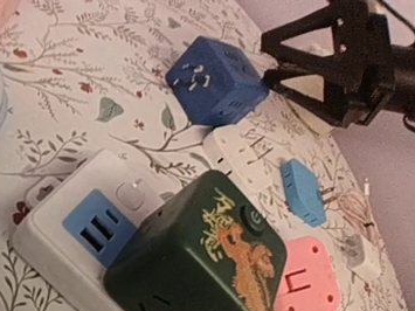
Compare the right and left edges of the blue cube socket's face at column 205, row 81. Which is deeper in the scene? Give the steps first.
Normal (right, down, forward): (-0.60, 0.04, -0.80)
Result: the left edge
